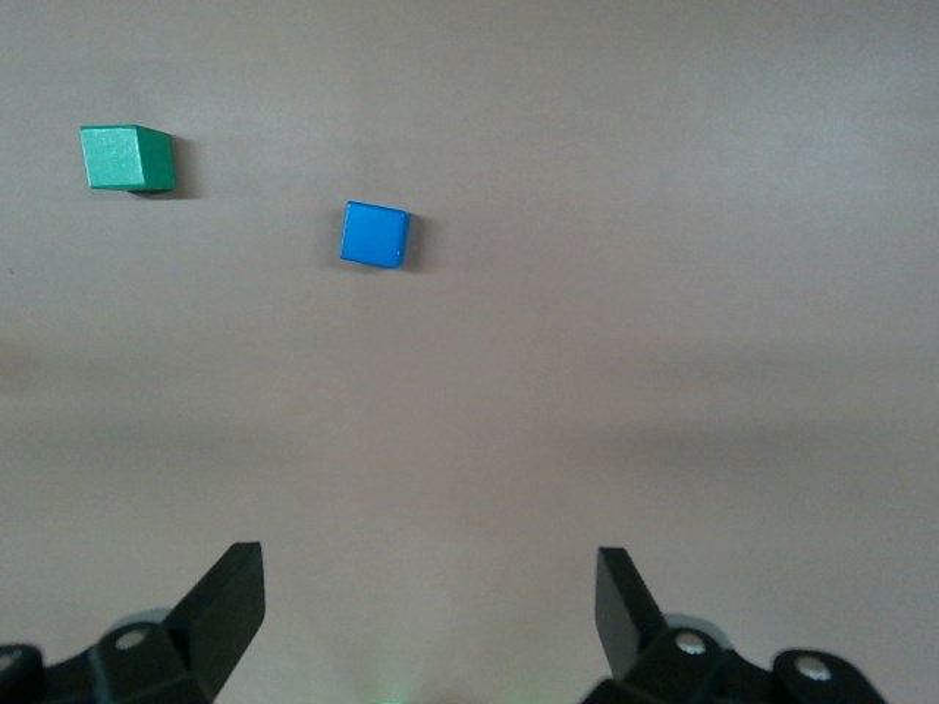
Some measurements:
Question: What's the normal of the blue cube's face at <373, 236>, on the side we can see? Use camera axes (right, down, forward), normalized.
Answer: x=-0.03, y=0.22, z=-0.97

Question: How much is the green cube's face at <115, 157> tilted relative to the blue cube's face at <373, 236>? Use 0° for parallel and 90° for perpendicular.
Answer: 2°

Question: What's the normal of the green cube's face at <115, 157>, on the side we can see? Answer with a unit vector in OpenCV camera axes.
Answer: x=0.00, y=0.20, z=-0.98

